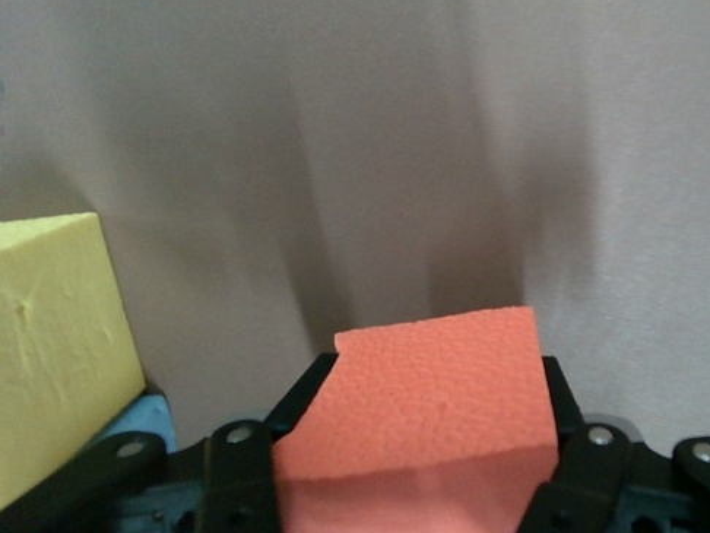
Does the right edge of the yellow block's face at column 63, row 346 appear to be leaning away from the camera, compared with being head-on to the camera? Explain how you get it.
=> Normal (right, down, forward): [0.95, -0.07, -0.32]
Result: Yes
